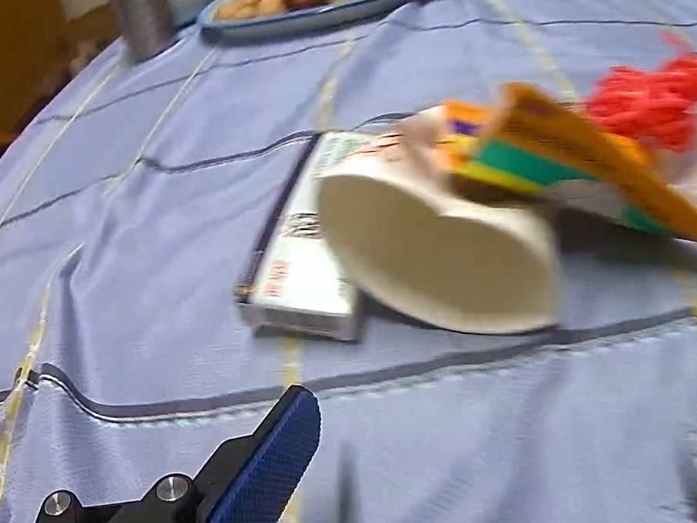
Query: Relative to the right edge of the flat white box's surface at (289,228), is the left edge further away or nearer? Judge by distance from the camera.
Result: Further away.
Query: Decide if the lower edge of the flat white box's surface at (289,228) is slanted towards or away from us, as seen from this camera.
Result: Towards us.
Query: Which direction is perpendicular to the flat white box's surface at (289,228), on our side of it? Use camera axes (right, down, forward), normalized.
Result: x=-0.21, y=-0.67, z=-0.71
